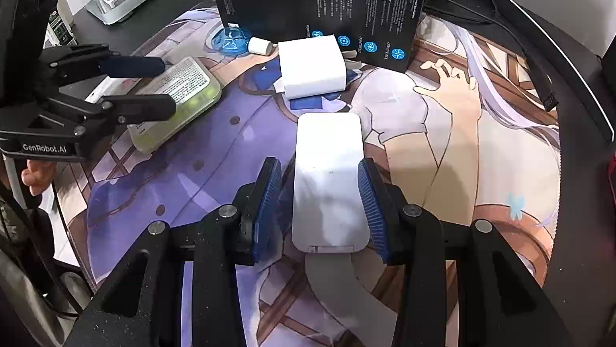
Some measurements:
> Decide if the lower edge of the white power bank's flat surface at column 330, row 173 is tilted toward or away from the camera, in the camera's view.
toward
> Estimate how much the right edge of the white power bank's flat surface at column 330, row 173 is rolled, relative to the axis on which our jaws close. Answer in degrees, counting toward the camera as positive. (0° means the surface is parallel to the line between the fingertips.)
3
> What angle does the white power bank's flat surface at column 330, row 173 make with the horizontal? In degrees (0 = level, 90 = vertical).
1 degree
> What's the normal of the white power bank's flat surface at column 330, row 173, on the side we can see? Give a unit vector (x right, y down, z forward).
x=-0.09, y=-0.36, z=-0.93
